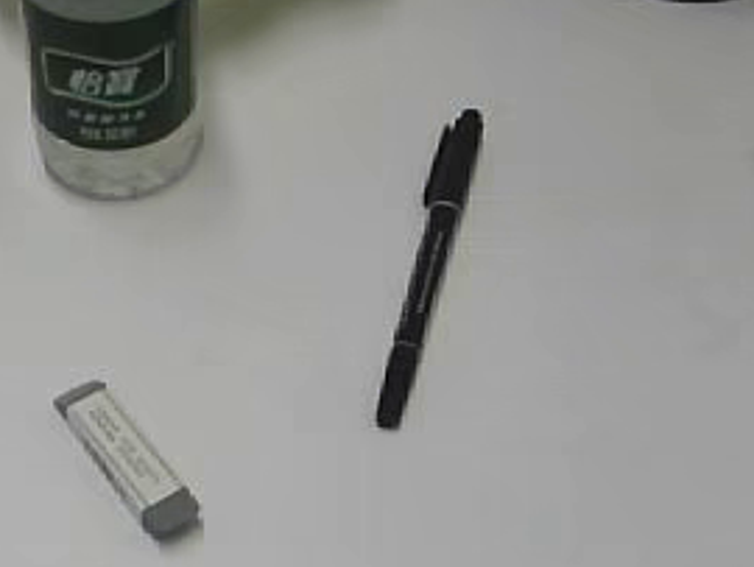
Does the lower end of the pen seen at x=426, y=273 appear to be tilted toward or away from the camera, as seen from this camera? Toward the camera.
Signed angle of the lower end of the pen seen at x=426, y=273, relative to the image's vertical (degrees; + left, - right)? 14
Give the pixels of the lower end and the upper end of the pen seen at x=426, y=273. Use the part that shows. x=386, y=429 and x=469, y=109
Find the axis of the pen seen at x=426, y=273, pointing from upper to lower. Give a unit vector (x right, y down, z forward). [-0.19, 0.72, -0.67]
